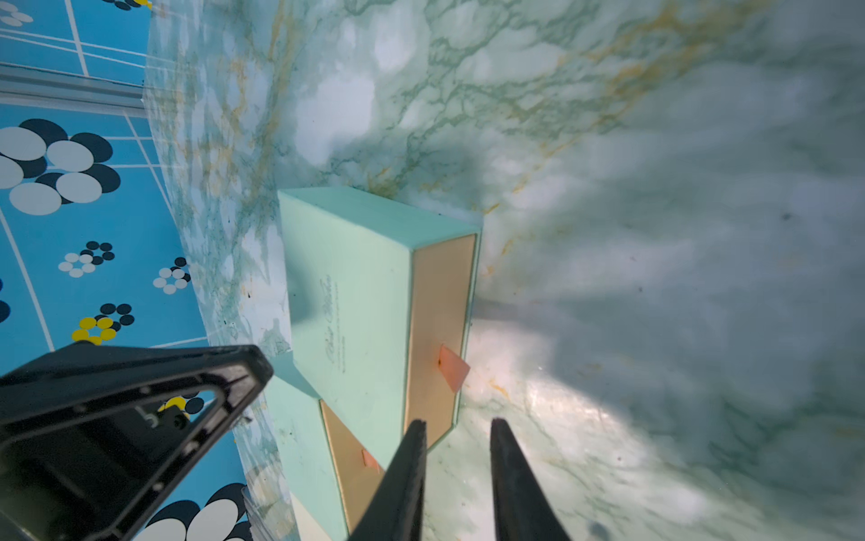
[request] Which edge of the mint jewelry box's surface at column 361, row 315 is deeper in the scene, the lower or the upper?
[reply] lower
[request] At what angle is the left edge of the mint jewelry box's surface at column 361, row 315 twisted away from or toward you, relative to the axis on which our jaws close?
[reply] 39° away
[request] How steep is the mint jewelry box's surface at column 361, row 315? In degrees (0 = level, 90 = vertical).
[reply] 0°
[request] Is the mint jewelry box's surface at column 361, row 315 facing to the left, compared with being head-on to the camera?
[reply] yep
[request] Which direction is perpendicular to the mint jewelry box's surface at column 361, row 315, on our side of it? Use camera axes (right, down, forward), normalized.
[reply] [-0.68, 0.21, -0.70]
